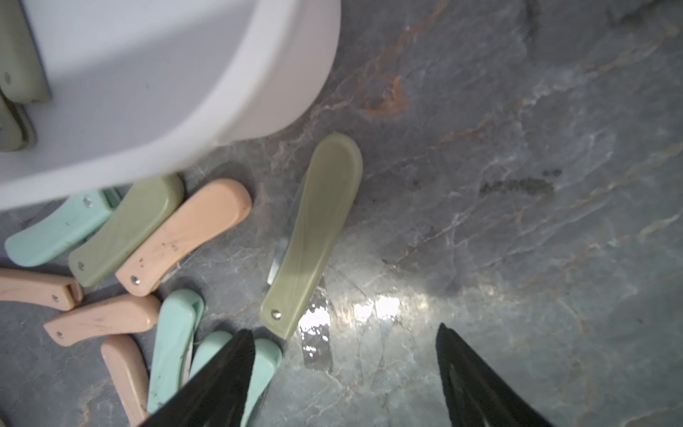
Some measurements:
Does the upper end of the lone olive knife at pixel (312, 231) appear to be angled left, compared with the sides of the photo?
No

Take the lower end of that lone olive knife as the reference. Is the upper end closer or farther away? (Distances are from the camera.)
Closer

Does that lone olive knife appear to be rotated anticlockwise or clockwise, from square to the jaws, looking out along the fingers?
Clockwise

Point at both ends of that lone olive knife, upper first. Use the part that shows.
(346, 135) and (274, 336)

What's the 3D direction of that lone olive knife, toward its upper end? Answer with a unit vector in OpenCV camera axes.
(0.37, -0.90, -0.22)

